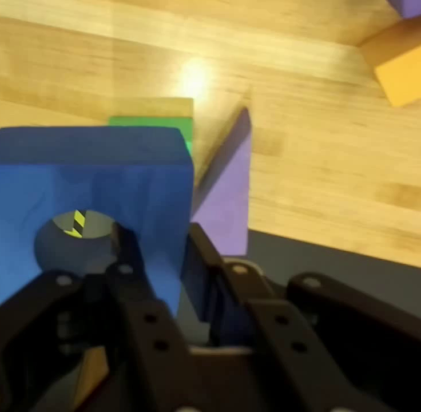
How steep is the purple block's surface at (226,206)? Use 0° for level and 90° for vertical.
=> 0°.
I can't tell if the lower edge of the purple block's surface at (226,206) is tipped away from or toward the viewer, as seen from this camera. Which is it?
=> Away.
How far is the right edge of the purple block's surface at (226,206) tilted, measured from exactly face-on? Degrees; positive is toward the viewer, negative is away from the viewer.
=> -2
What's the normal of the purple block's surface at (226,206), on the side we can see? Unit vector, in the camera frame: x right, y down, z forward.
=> [0.00, 0.69, -0.72]
